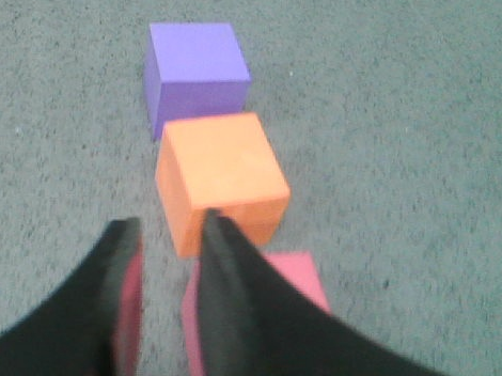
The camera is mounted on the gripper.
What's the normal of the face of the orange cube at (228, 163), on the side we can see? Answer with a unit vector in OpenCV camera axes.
[0.22, -0.56, -0.80]
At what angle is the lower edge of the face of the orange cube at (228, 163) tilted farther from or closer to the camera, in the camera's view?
37 degrees closer to the camera
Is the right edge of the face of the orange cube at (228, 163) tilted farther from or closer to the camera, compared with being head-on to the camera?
Farther from the camera
